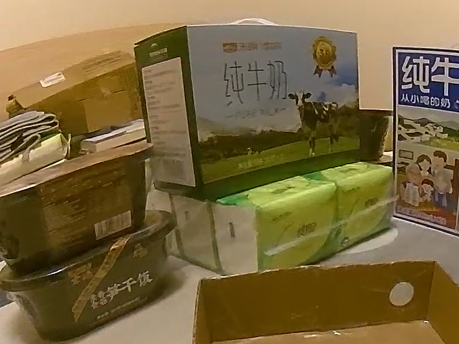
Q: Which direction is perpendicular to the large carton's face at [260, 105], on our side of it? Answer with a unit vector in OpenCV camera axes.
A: [0.59, 0.10, -0.80]
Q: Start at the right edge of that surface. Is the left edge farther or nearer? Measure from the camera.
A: nearer
